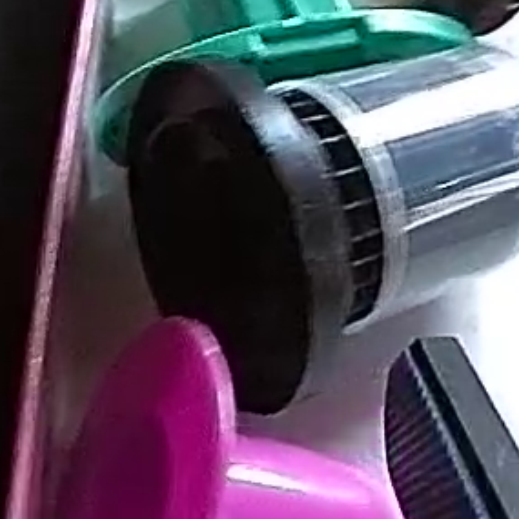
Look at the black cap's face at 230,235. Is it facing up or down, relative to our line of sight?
down
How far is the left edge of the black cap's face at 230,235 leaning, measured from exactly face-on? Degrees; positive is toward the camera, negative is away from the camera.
-58
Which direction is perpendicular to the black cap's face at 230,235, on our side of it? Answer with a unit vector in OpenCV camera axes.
x=-0.82, y=0.19, z=-0.54
